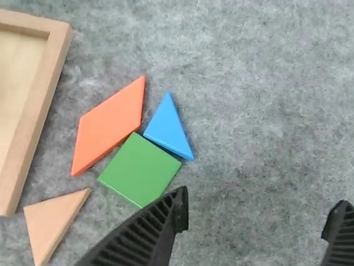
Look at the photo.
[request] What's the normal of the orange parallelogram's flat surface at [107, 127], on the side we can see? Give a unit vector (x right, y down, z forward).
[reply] [0.05, -0.33, -0.94]
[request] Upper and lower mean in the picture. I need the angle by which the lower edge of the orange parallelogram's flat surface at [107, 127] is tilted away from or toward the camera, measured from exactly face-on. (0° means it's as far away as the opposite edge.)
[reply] toward the camera by 21 deg
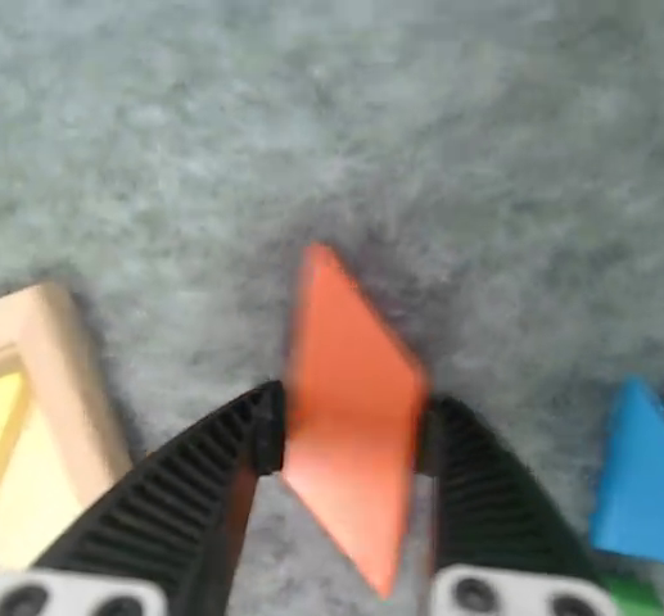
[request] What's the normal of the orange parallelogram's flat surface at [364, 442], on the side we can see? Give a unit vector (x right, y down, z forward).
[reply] [-0.11, 0.12, -0.99]
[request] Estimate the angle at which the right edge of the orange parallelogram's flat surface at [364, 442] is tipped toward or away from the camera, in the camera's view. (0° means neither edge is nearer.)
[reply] toward the camera by 3 deg
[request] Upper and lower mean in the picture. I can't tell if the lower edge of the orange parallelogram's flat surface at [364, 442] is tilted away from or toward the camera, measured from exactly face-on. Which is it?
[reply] away from the camera
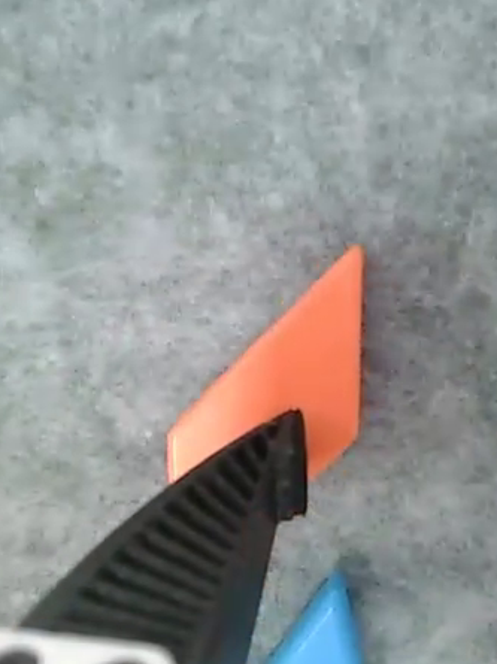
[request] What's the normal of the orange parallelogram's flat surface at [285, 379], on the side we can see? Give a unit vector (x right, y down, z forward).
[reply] [-0.15, 0.16, -0.98]
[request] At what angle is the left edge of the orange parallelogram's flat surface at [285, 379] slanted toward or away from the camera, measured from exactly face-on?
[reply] away from the camera by 6 deg
